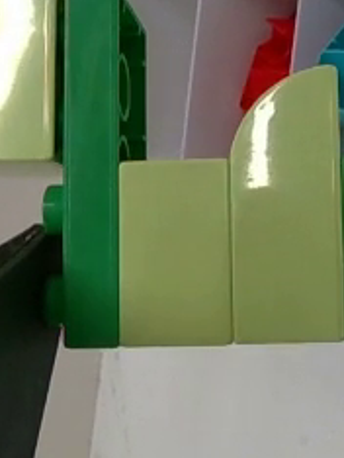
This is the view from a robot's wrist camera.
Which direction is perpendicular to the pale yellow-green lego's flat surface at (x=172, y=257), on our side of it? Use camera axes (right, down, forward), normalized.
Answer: [-0.14, 0.00, -0.99]
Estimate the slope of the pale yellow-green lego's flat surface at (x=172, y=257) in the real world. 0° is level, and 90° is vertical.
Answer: 54 degrees
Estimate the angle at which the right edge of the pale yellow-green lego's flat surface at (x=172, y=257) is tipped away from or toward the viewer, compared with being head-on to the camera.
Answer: toward the viewer by 8 degrees
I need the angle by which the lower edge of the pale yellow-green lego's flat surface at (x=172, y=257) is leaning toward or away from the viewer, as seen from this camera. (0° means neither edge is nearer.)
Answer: away from the viewer by 2 degrees
